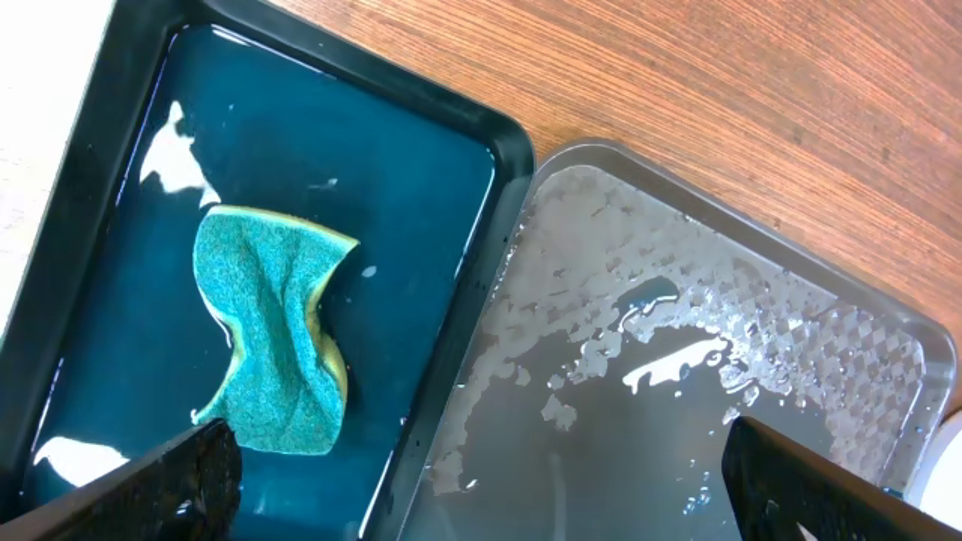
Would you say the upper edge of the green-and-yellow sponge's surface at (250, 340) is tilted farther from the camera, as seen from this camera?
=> No.
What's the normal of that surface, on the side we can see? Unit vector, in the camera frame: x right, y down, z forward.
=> (0.27, 0.09, -0.96)
